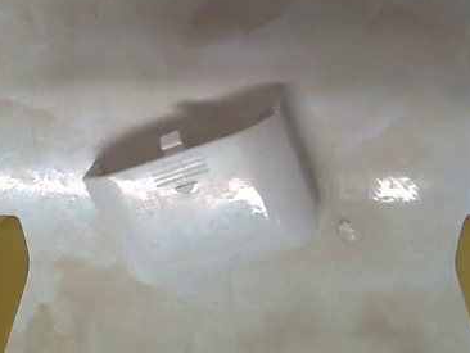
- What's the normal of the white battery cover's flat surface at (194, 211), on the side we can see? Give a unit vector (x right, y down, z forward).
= [-0.12, 0.54, -0.83]
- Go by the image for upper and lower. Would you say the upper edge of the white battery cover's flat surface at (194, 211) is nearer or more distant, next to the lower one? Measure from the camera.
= Nearer.
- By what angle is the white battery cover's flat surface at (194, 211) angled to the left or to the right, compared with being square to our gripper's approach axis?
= 7 degrees to the left.
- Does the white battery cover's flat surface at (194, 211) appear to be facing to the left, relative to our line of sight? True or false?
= True.
